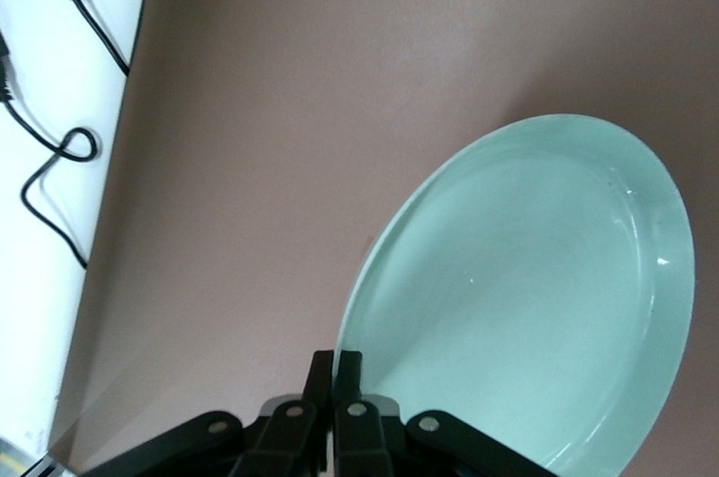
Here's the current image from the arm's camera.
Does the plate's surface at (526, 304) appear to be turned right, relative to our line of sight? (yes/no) yes
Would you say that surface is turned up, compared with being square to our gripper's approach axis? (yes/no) no
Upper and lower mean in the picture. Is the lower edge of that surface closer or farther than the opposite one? farther
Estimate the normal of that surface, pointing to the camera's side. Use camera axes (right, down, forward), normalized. [0.33, 0.27, -0.90]
